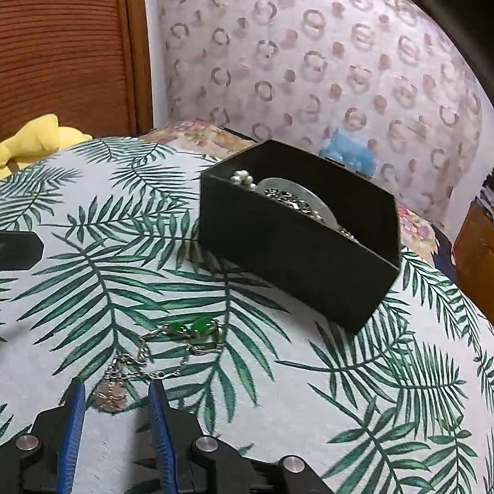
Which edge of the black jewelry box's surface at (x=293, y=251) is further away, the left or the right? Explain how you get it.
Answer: Normal (right, down, forward): x=-0.43, y=0.48, z=-0.76
Result: left
